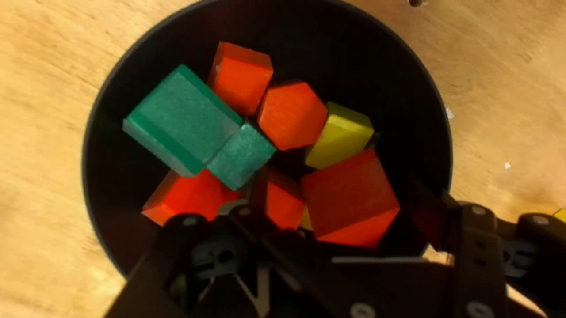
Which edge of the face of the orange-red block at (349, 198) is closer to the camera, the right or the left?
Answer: Right.
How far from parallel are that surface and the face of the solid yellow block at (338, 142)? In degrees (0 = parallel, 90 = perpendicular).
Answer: 76 degrees.
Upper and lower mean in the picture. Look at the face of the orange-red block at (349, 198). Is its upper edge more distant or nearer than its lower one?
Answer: More distant.
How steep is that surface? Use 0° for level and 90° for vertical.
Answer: 61 degrees.
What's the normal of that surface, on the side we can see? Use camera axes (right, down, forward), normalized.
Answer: (-0.44, -0.56, -0.70)
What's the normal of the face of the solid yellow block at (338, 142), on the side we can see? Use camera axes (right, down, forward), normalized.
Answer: (-0.02, 0.60, -0.80)
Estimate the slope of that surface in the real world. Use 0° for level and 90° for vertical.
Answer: 21 degrees.
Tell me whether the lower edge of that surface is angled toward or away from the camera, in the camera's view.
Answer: Away.
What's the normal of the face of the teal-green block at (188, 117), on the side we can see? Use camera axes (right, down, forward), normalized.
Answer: (0.35, 0.38, -0.86)
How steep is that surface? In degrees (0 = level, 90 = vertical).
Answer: 17 degrees.
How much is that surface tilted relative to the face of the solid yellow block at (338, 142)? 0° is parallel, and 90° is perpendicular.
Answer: 25 degrees.
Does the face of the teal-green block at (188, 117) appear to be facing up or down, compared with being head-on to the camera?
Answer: Down.
